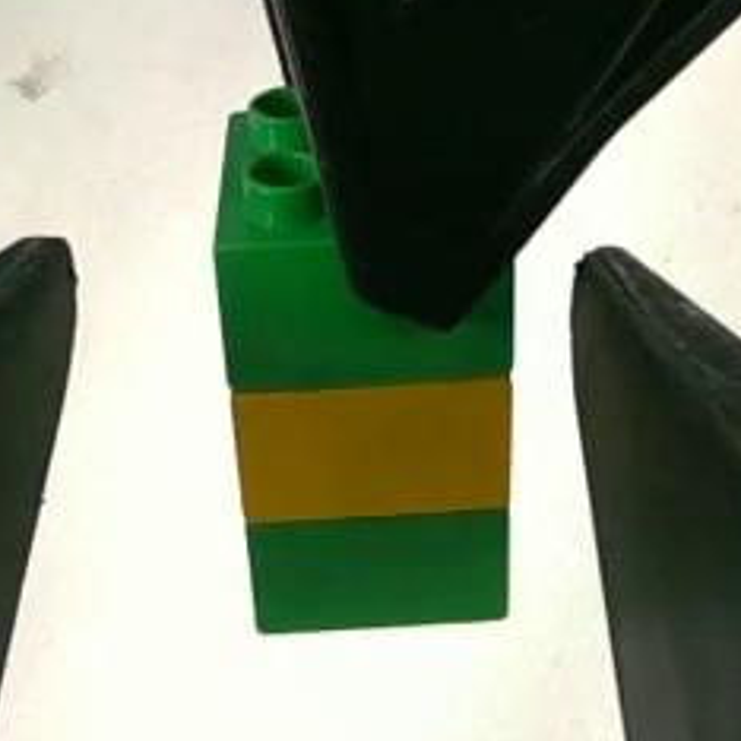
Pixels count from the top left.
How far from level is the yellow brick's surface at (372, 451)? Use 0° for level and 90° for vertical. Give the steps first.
Normal (right, down, forward): (-0.01, 0.61, -0.79)
Up: (-0.35, 0.07, -0.94)
Result: 38 deg
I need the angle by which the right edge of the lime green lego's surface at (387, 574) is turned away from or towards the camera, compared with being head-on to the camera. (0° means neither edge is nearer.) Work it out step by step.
Normal (right, down, forward): (-0.02, 0.62, -0.78)
Result: Towards the camera by 1 deg
